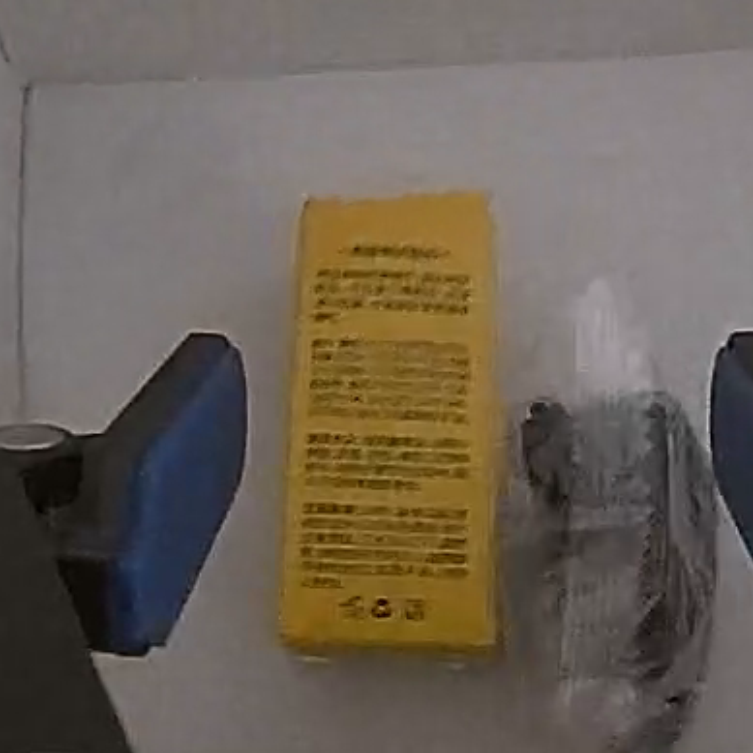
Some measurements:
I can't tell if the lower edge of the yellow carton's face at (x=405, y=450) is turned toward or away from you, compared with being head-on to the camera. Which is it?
Toward
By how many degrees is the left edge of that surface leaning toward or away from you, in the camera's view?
0 deg
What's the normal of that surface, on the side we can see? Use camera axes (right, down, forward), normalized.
x=-0.01, y=-0.28, z=-0.96
